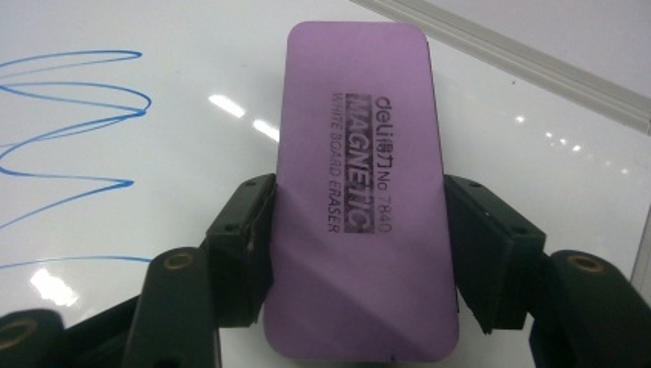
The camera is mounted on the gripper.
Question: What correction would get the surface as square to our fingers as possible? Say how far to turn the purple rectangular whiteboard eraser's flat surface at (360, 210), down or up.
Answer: turn it 36 deg down

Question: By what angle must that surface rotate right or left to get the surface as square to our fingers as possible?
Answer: turn it 2 deg right

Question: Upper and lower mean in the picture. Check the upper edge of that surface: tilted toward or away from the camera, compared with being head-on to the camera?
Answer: away from the camera

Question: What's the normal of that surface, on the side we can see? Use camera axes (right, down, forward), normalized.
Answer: [-0.02, -0.30, -0.95]

